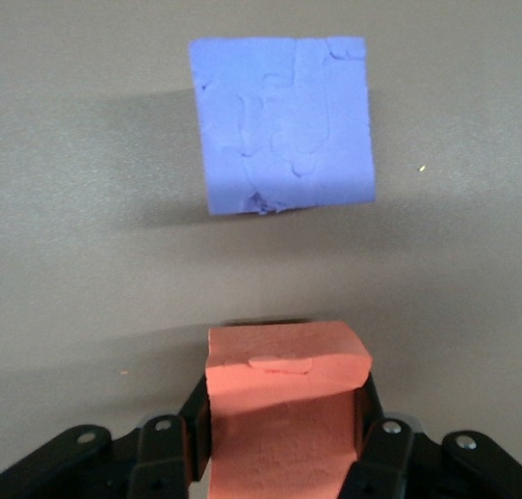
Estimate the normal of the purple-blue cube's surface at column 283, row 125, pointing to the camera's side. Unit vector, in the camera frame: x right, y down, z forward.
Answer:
x=0.07, y=0.13, z=-0.99
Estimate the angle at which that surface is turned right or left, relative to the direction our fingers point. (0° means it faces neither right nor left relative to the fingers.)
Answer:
right by 12 degrees
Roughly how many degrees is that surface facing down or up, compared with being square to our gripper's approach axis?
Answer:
down by 4 degrees
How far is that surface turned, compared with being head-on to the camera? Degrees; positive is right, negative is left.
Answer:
8
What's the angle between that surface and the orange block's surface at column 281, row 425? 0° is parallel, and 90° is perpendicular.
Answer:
4 degrees
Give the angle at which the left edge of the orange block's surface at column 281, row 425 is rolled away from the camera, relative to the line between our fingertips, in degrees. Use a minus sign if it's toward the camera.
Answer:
-9
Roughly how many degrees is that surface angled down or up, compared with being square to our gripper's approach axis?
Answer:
0 degrees
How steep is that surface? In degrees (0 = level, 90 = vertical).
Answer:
3 degrees
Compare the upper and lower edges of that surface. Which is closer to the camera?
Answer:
upper
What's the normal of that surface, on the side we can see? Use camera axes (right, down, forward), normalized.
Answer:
x=0.03, y=0.07, z=-1.00
